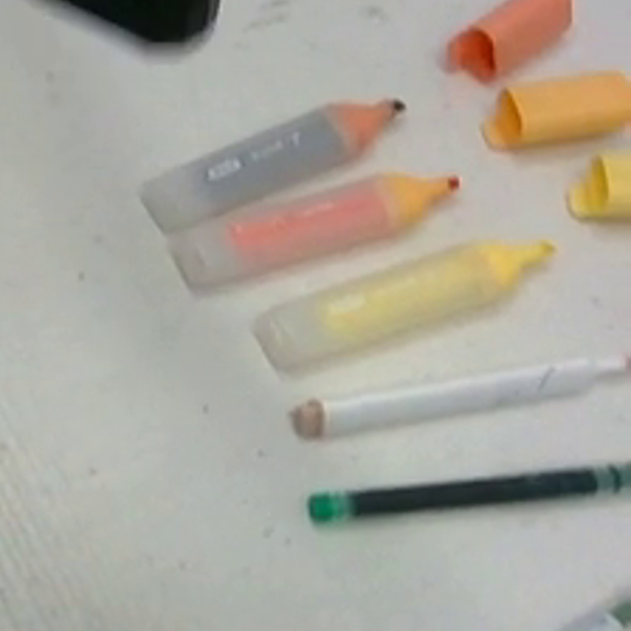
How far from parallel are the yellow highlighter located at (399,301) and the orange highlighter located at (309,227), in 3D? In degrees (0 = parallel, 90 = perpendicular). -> 4 deg
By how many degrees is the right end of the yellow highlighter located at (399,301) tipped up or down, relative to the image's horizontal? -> 20 deg up
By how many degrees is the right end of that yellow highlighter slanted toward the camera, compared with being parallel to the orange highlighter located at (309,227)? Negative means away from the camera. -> -2
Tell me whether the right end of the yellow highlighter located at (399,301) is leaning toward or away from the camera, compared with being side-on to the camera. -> away
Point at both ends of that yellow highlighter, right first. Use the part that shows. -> (553,245) and (262,350)
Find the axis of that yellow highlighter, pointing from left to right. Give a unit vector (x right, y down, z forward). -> (0.86, -0.33, 0.38)
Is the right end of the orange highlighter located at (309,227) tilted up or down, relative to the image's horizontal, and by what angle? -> 17 deg up
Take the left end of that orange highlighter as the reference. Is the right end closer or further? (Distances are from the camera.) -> further
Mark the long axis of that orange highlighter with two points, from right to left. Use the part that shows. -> (458,181) and (175,268)
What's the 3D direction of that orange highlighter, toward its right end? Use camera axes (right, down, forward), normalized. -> (0.89, -0.28, 0.35)
